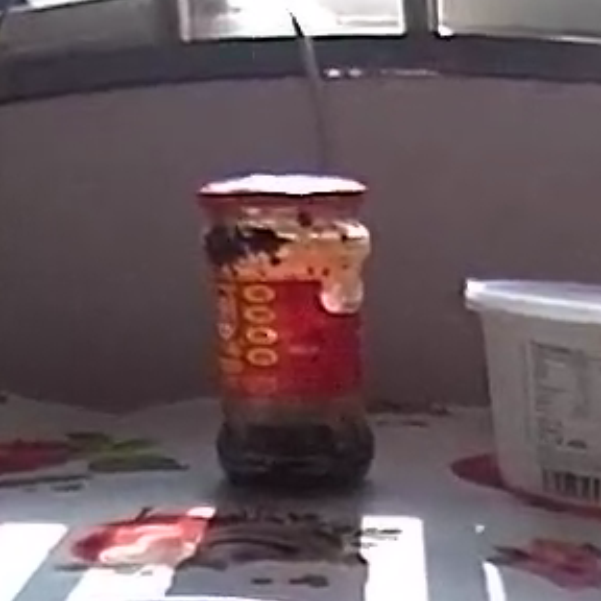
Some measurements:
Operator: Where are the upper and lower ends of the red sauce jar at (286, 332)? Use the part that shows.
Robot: (274, 175) and (297, 492)
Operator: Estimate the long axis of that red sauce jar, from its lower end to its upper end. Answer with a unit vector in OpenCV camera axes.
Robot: (-0.05, -0.99, -0.12)
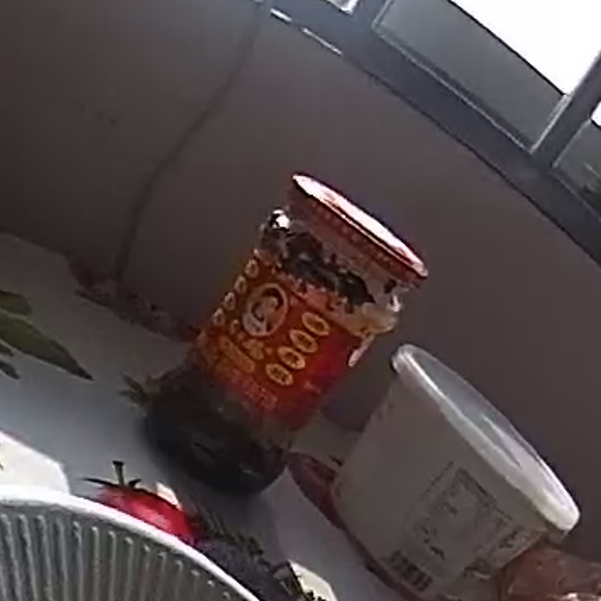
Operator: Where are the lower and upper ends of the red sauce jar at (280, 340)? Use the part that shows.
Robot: (187, 468) and (369, 214)
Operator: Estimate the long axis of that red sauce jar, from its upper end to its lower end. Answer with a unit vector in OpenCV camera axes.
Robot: (-0.58, 0.79, 0.18)
